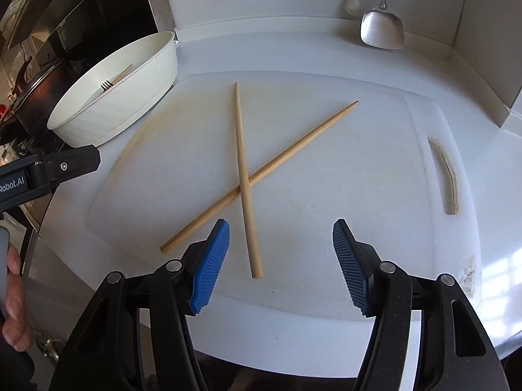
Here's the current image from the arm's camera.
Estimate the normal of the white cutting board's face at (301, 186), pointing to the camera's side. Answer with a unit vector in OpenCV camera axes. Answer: x=-0.14, y=-0.49, z=-0.86
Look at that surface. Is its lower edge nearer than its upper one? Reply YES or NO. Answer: YES
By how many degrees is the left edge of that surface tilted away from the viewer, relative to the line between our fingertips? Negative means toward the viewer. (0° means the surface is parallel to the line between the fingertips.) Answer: 4
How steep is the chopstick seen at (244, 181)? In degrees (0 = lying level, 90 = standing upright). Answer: 1°
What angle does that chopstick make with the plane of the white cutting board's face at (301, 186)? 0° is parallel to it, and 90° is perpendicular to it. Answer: 1°
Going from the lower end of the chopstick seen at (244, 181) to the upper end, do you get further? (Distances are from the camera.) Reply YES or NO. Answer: YES
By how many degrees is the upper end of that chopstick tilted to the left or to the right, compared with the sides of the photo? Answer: left by 6°
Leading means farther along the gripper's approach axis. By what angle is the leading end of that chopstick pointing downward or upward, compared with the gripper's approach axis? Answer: up by 39°
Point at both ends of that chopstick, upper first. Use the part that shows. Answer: (236, 82) and (257, 278)
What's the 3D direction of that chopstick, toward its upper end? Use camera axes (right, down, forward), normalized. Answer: x=-0.14, y=-0.84, z=0.52
